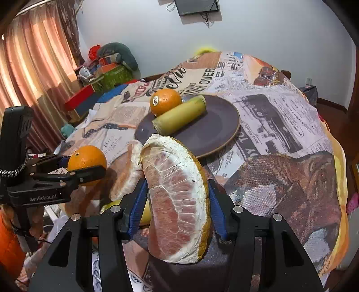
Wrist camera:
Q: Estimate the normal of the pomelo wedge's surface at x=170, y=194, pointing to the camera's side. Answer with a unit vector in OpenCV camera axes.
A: [-0.35, -0.31, -0.88]
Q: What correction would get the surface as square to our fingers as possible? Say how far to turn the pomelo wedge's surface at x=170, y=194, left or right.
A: turn it right by 26 deg
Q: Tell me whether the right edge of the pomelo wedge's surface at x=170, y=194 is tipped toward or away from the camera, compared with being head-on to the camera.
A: toward the camera
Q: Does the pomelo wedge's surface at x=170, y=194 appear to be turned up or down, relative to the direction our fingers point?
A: up
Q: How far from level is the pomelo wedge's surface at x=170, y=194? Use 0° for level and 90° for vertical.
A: 27 deg
